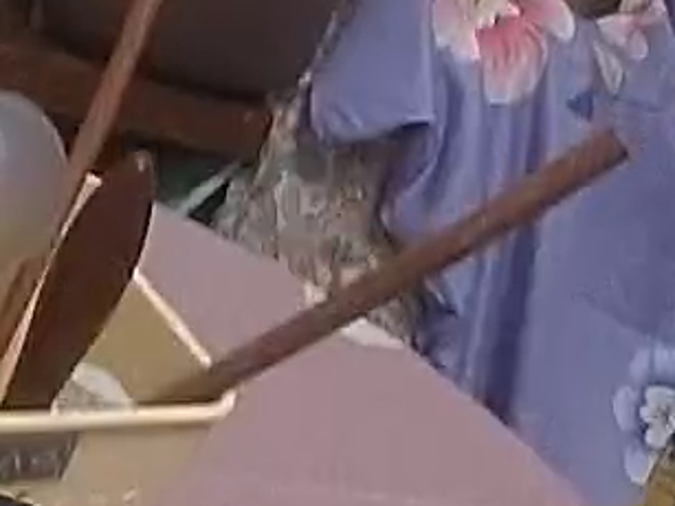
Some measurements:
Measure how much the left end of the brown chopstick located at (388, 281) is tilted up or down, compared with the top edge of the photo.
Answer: Down by 30 degrees
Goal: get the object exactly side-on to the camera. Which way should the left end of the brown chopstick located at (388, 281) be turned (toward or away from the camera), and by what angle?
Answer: Turn it toward the camera by 13 degrees
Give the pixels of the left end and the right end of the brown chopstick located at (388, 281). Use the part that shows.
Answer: (148, 413) and (620, 138)
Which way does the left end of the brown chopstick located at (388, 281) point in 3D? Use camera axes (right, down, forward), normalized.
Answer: x=-0.84, y=0.48, z=0.24
